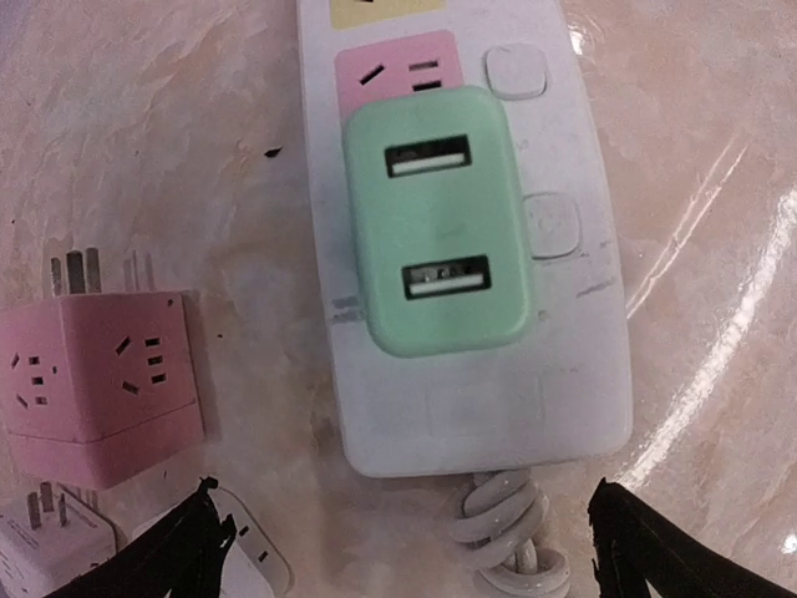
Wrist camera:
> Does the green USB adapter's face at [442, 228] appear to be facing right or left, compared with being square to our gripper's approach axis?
left
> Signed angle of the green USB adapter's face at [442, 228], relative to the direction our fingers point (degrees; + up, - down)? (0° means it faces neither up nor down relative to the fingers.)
22
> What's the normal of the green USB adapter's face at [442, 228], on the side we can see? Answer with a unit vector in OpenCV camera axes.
x=-0.14, y=0.07, z=-0.99
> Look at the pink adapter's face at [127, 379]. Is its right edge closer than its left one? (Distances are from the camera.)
no
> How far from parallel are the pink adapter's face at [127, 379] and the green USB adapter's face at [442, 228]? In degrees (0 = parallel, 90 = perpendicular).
87 degrees
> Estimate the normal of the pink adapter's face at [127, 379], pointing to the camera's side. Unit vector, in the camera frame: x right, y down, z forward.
x=0.97, y=-0.12, z=-0.20
